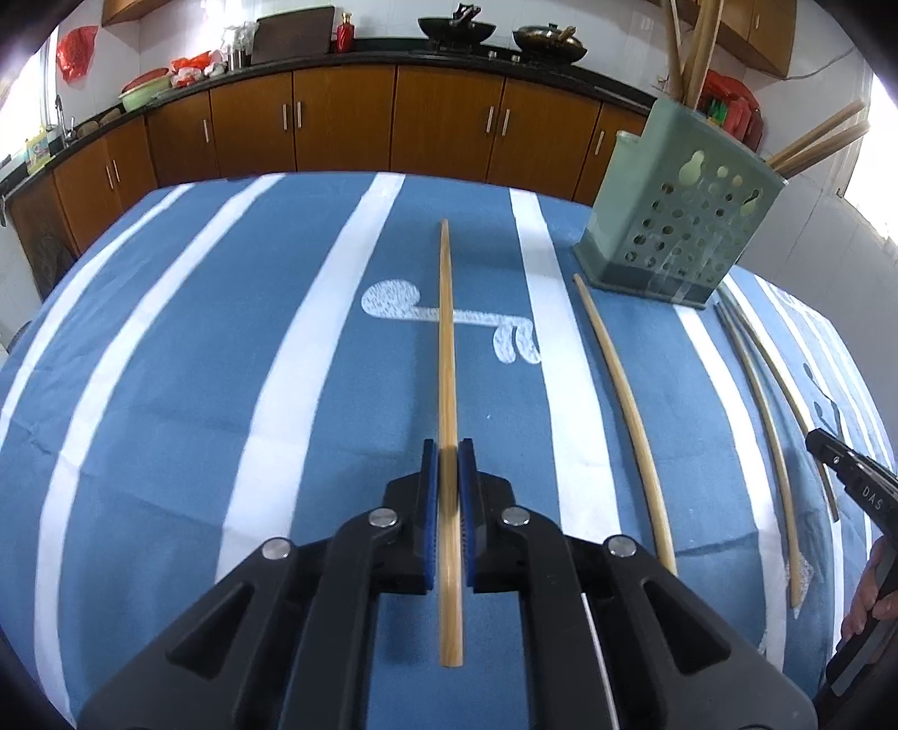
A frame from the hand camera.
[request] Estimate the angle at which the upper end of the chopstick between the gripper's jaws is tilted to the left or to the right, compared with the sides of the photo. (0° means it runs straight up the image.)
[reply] To the left by 1 deg
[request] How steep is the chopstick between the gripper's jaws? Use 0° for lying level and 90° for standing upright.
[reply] 3 deg
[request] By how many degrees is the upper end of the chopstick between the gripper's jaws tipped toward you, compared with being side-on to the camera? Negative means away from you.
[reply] -44
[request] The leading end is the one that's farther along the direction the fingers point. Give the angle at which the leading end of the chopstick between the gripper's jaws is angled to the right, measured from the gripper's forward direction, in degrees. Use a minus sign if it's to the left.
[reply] -1
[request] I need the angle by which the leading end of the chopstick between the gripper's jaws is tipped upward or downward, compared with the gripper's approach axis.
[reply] Upward by 34 deg
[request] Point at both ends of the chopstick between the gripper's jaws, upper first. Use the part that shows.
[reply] (444, 219) and (452, 667)
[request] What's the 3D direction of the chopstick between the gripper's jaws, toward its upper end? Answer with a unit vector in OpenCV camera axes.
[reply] [-0.02, -0.76, 0.65]
